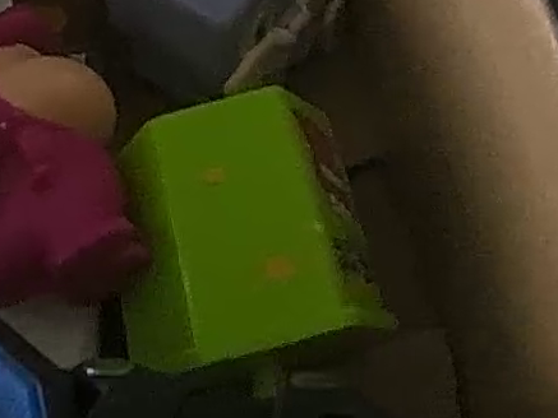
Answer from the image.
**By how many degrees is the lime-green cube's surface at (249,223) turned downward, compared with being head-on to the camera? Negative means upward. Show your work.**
Normal (right, down, forward): x=0.01, y=-0.31, z=-0.95
Result: -17

